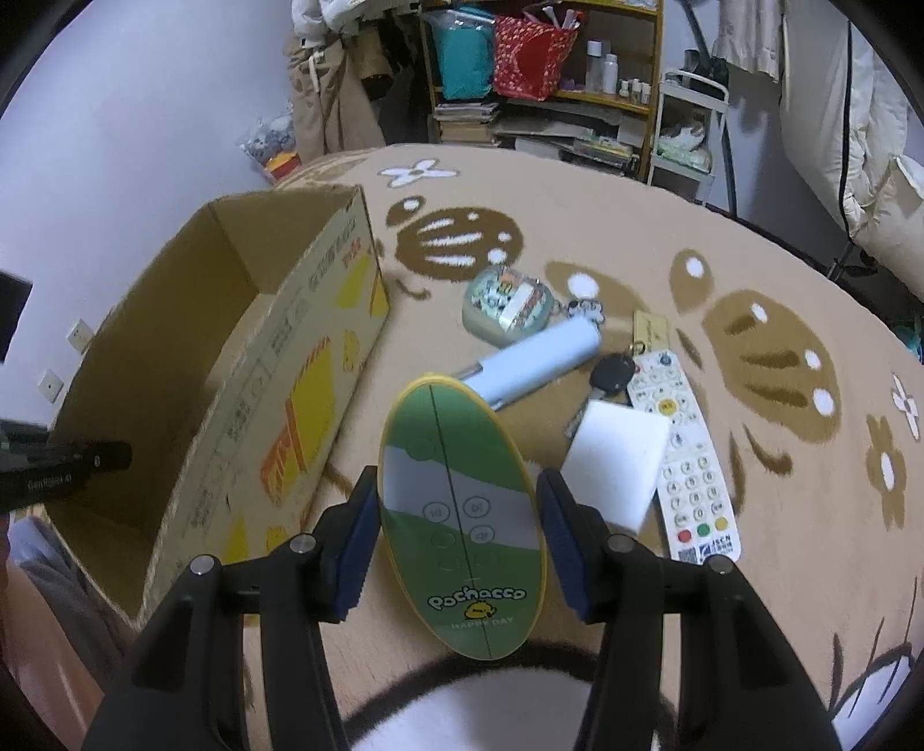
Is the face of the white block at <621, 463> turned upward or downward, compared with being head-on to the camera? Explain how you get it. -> Normal (right, down, forward): x=-0.37, y=-0.49, z=-0.79
Result: Up
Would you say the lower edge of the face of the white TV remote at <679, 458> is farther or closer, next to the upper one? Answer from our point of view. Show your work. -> Normal (right, down, forward): x=-0.36, y=-0.54, z=-0.76
Result: Closer
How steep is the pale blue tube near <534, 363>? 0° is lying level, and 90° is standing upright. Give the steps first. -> Ends: right <597, 327>; left <470, 398>
Axis, left to right (right, down, forward): x=0.85, y=-0.45, z=0.26
Up: x=-0.09, y=-0.54, z=-0.84
Result: 3 degrees
